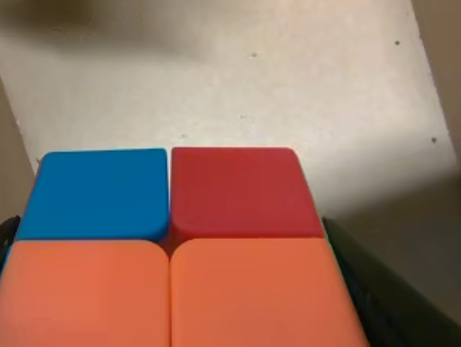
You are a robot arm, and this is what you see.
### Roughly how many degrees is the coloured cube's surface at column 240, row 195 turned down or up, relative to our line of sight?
Up by 46 deg.

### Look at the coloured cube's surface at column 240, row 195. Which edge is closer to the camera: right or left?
Left.

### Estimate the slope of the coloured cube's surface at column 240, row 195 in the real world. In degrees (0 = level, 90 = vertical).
63 deg.

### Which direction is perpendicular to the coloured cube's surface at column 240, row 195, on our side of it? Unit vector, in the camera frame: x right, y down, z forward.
x=0.09, y=-0.74, z=-0.66

